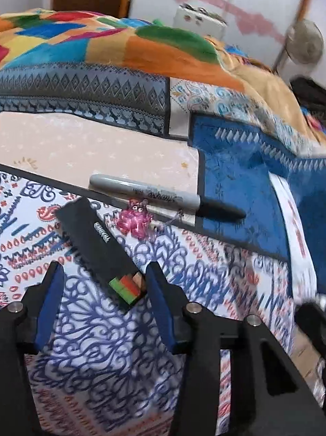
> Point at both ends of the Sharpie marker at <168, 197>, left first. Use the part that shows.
<89, 178> and <245, 218>
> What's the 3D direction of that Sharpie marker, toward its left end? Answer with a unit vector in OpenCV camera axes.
[-0.94, -0.22, -0.25]
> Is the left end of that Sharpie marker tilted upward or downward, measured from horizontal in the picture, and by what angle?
14° up
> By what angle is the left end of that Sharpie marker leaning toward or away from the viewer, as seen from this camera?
17° toward
